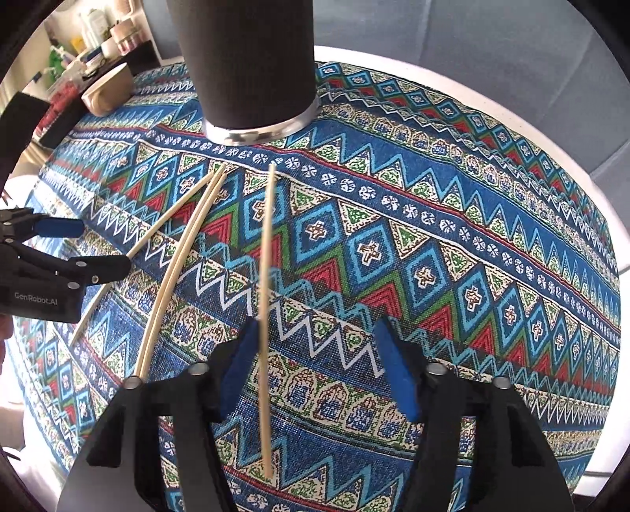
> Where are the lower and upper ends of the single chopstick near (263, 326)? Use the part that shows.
(269, 485) and (273, 163)
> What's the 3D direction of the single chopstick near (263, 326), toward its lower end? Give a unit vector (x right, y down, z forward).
(0.02, 0.93, -0.38)
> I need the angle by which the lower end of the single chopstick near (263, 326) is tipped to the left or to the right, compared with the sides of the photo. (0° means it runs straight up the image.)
Left by 1°.
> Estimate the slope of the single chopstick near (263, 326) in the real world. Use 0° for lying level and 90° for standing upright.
0°.
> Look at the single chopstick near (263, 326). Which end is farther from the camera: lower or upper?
Upper.
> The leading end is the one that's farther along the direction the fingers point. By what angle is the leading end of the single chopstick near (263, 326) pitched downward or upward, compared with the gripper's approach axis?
Up by 54°.
